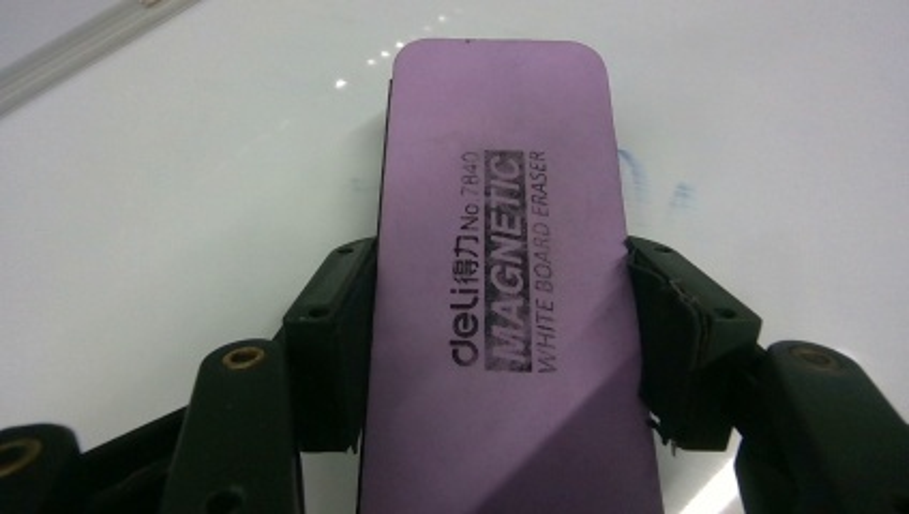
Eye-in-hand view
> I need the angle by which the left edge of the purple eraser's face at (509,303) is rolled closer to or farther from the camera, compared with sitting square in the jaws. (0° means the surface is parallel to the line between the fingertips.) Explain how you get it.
Normal (right, down, forward): (0.02, -0.34, -0.94)
Line between the fingertips: (1.00, 0.00, 0.00)
Result: Closer to the camera by 1°
